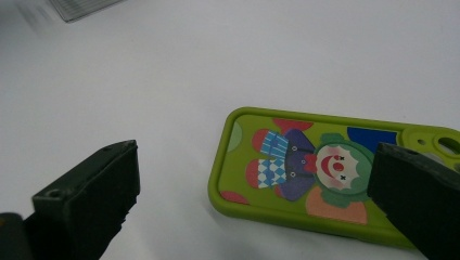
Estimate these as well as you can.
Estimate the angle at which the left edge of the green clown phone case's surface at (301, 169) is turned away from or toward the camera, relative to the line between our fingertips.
6 degrees away from the camera
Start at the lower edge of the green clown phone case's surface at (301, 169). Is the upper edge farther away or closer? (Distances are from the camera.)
Farther away
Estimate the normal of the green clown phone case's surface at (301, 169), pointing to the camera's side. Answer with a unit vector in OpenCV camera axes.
[-0.09, -0.59, -0.80]
